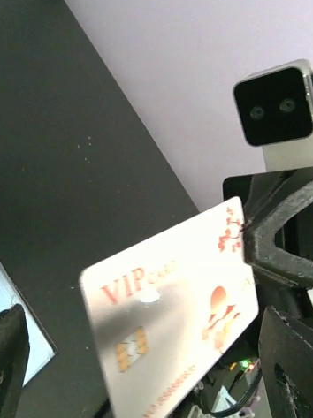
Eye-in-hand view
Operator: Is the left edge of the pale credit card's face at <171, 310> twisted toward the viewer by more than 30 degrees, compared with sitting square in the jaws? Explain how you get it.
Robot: Normal (right, down, forward): x=0.76, y=-0.05, z=-0.65
Line between the fingertips: x=1.00, y=0.00, z=0.03
Result: yes
